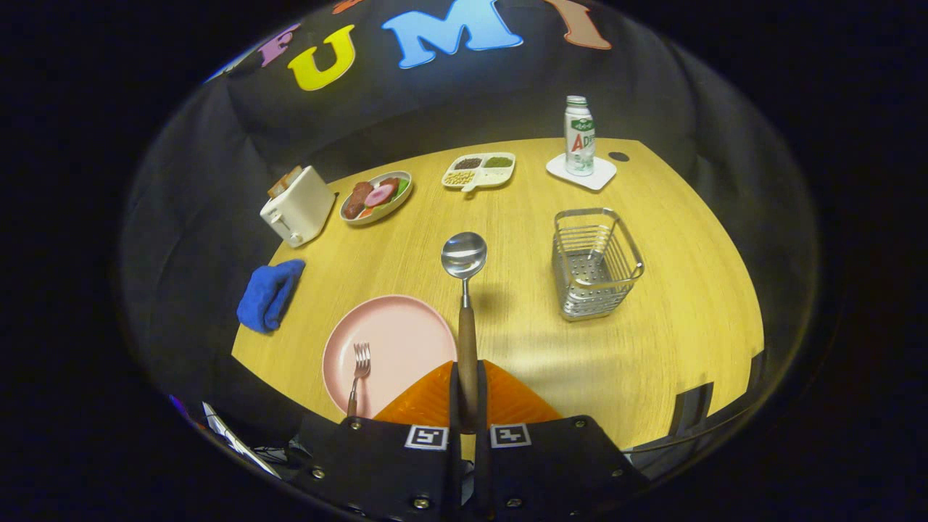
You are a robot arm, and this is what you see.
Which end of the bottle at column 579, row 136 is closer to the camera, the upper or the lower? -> Upper
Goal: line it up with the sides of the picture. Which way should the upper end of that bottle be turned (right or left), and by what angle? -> Turn it right by 1°
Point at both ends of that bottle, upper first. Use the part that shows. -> column 577, row 96 and column 578, row 178
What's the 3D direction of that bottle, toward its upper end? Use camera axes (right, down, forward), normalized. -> [-0.17, -0.71, -0.68]
